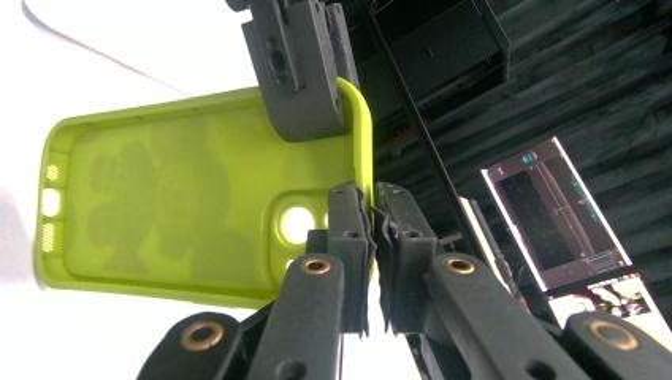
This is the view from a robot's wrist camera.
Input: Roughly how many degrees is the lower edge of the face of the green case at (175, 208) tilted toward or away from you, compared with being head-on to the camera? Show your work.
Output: Normal (right, down, forward): [-0.29, -0.08, -0.95]
Result: Toward by 3 degrees.
